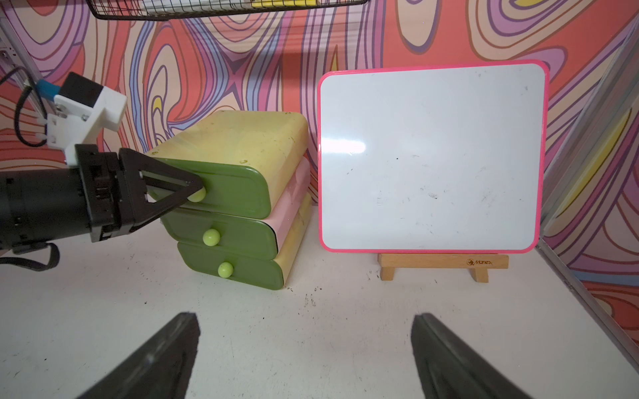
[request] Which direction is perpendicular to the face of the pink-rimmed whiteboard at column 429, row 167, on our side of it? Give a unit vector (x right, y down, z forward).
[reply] (-0.02, 0.09, -1.00)
